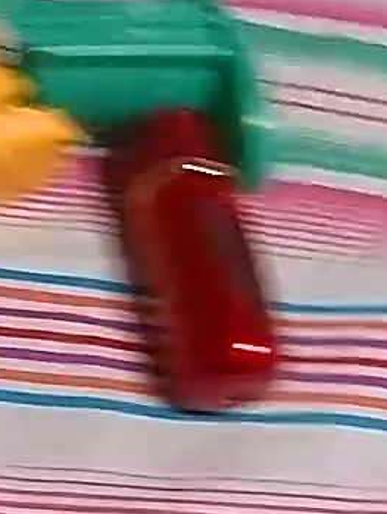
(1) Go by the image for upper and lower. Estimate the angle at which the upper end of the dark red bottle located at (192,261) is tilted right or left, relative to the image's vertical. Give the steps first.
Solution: Ends: upper (150,115); lower (226,409)
Result: 15° left
